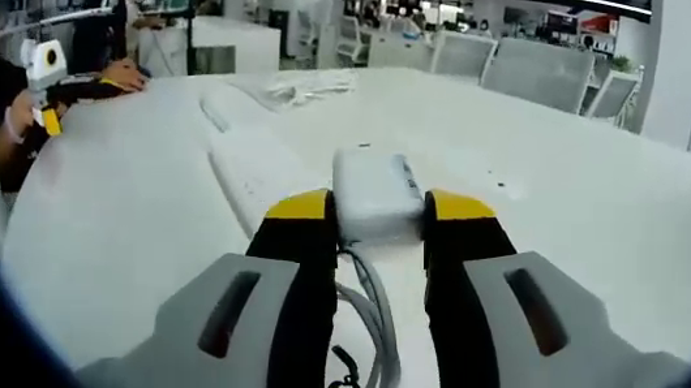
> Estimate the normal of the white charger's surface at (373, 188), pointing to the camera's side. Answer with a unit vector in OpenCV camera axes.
[-0.03, -0.74, -0.67]
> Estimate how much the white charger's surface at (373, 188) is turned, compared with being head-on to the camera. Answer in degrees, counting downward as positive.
-49
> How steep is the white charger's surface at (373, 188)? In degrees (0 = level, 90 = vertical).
7 degrees
